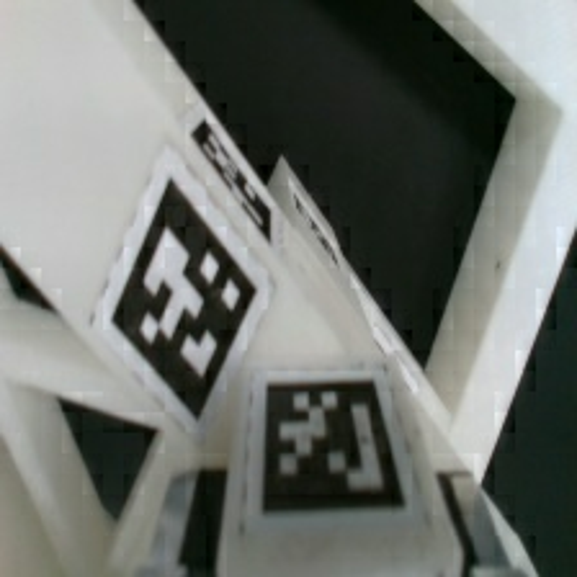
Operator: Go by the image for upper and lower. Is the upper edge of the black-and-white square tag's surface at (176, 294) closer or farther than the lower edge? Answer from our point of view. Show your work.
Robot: Normal (right, down, forward): (0.02, 0.29, -0.96)
Result: Closer
